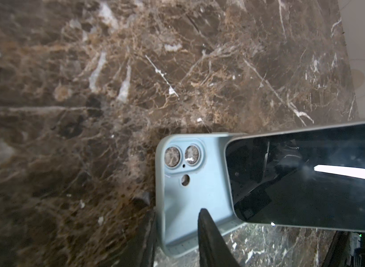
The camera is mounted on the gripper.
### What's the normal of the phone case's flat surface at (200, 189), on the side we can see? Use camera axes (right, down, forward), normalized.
x=0.49, y=-0.06, z=-0.87

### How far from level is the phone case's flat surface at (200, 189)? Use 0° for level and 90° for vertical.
2°.

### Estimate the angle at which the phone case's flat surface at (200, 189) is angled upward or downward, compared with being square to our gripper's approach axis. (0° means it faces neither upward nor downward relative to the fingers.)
Upward by 31°.

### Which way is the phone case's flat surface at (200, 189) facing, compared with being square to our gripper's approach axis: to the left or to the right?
To the right.

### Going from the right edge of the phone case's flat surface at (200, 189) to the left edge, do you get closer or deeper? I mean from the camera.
Closer.

